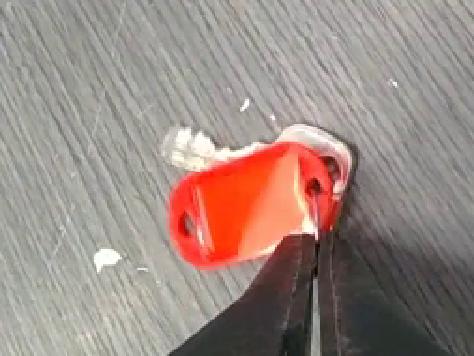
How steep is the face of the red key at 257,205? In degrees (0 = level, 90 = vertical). 3°.
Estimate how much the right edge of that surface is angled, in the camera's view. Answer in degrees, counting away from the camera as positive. -33
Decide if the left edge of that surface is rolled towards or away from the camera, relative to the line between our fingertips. Away.
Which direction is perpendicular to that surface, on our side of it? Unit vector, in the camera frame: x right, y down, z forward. x=-0.57, y=0.01, z=-0.82
